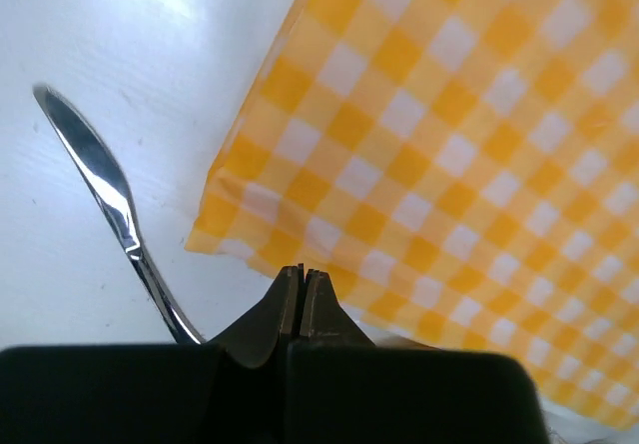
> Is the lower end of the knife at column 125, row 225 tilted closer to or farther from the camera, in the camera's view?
farther
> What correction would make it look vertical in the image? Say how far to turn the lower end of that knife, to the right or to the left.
turn it 27° left
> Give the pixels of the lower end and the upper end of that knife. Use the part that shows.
column 189, row 351 and column 52, row 80
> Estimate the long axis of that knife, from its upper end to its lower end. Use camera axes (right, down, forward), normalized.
x=0.20, y=0.86, z=0.46
